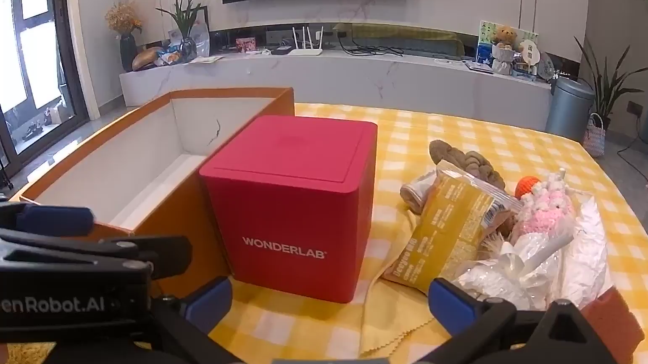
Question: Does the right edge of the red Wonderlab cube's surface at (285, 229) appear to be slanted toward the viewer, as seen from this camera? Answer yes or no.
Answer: yes

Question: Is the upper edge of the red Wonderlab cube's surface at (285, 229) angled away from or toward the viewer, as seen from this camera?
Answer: toward the viewer

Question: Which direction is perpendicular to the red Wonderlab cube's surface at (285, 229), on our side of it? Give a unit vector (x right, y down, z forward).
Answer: x=-0.24, y=0.55, z=-0.80

